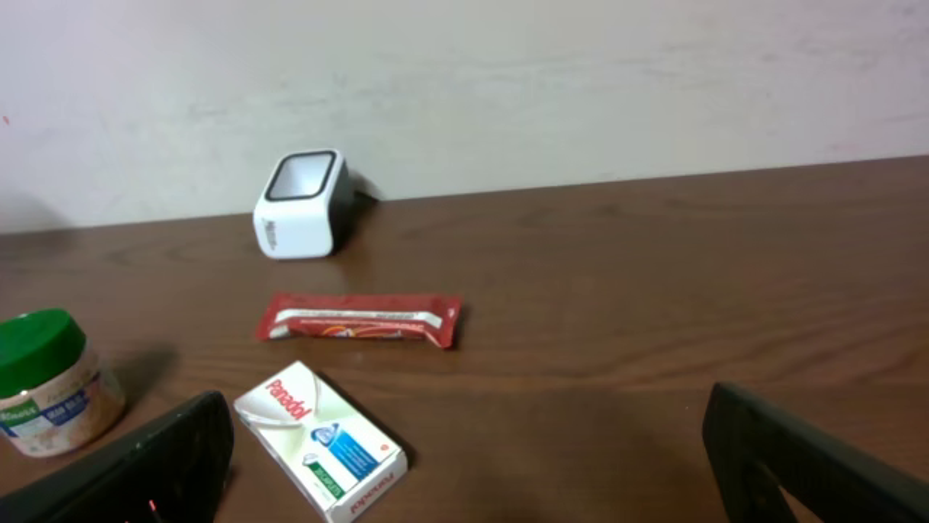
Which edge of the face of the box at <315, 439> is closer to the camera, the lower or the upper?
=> the lower edge
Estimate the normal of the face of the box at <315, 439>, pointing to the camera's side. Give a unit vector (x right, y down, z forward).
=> (-0.12, -0.84, -0.53)
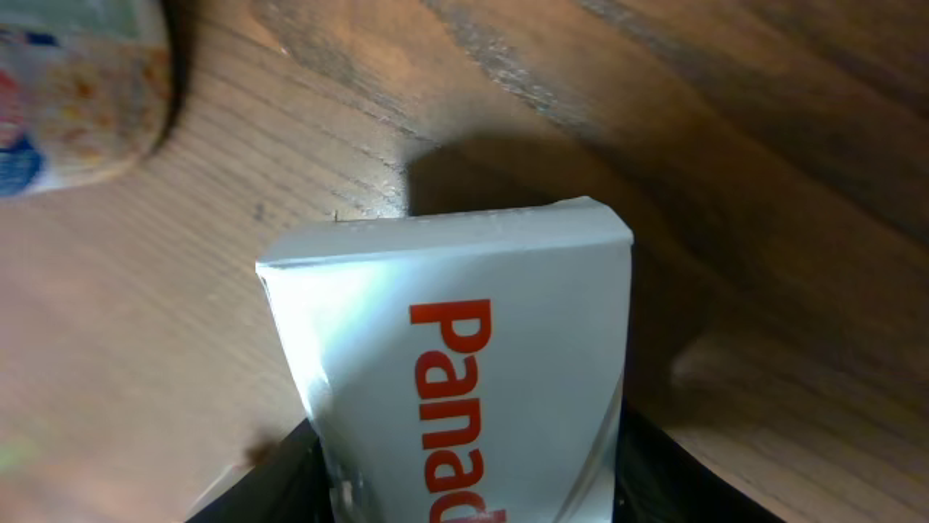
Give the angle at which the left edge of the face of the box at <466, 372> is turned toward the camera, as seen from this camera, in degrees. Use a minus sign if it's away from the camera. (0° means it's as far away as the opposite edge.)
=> 4
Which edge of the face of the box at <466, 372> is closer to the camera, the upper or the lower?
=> the upper edge
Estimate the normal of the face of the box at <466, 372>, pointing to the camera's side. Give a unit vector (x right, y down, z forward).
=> (0.06, 0.29, -0.95)
